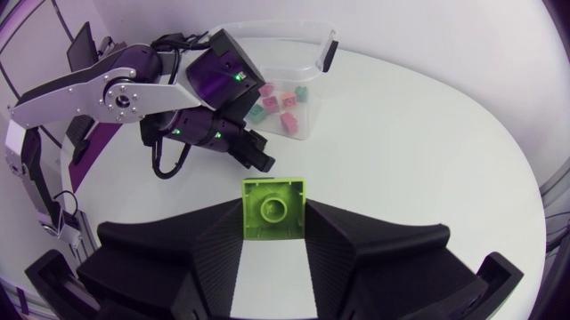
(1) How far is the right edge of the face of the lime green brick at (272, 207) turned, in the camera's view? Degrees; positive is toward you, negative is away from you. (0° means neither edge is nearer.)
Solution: 0
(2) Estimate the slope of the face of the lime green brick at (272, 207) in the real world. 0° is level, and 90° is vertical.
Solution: 30 degrees
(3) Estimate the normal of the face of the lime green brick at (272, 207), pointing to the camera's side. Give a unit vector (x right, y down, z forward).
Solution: (0.06, -0.08, -1.00)
